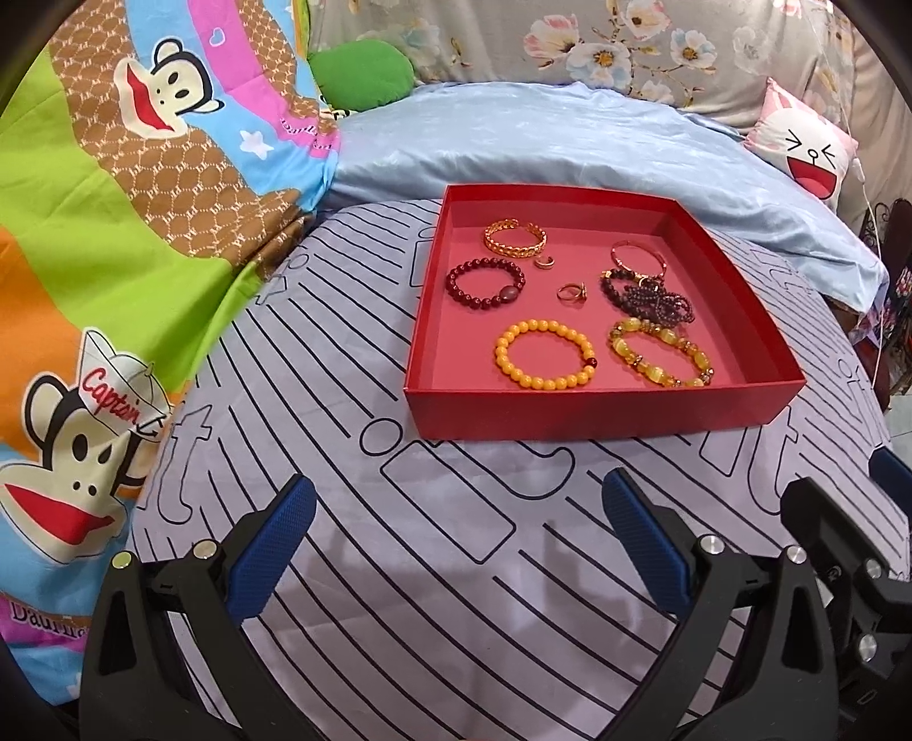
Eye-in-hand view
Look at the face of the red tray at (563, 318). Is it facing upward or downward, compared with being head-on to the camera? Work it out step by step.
Normal (right, down, forward): (-0.07, -0.62, -0.78)
Result: upward
